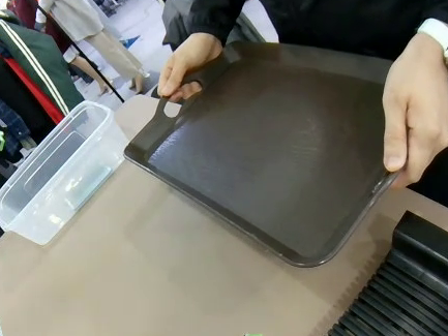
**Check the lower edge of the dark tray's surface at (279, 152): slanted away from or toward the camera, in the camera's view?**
Toward the camera

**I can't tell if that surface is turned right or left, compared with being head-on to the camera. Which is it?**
Left

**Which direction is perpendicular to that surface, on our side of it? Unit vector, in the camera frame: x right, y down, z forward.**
x=-0.51, y=-0.60, z=-0.61

